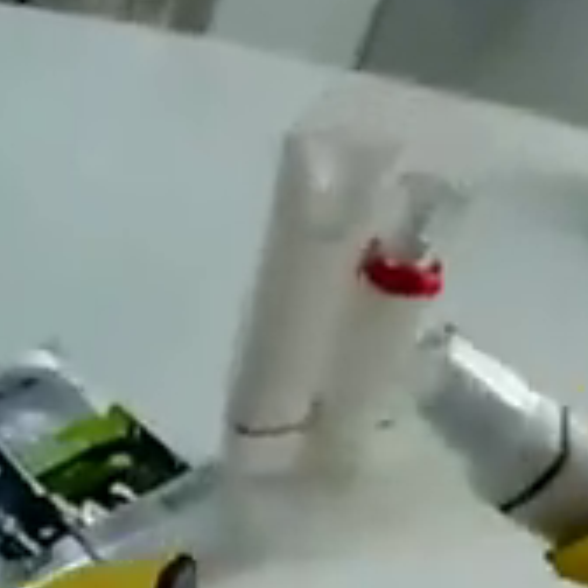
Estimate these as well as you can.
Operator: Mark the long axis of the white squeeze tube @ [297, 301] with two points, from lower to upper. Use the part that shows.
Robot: [254, 475] and [348, 129]
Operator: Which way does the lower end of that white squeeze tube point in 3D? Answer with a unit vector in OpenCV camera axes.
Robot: (-0.24, 0.85, 0.46)
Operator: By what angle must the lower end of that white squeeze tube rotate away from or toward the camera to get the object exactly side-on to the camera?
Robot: turn it 30 degrees toward the camera
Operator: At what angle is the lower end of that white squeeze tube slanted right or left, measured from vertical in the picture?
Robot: 15 degrees left
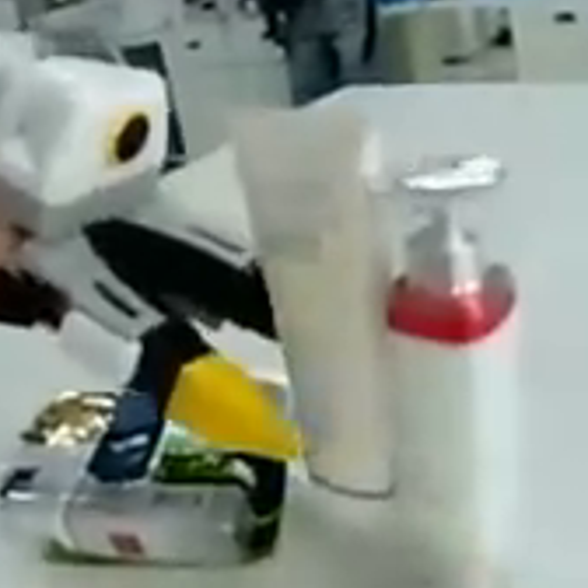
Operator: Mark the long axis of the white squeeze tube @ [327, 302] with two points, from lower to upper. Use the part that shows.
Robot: [353, 499] and [293, 105]
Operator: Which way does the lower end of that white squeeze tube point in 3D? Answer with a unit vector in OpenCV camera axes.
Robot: (0.16, 0.91, 0.37)
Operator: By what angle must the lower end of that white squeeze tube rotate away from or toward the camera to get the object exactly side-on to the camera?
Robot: turn it 25 degrees toward the camera
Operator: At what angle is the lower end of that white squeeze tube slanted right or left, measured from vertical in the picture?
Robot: 9 degrees right
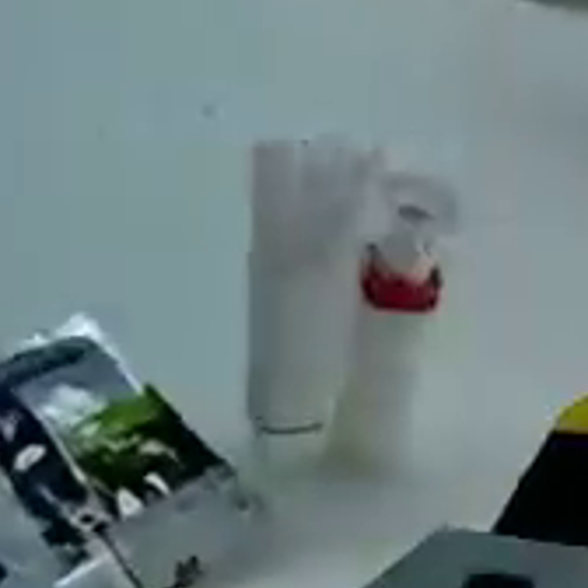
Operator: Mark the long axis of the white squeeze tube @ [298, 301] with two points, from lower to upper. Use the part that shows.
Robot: [289, 467] and [324, 135]
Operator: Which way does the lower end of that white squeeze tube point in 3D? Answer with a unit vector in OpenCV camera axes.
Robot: (-0.13, 0.78, 0.61)
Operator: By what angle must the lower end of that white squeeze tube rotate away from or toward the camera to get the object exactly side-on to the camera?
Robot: turn it 40 degrees toward the camera
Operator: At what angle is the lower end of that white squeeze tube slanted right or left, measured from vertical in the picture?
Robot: 6 degrees left
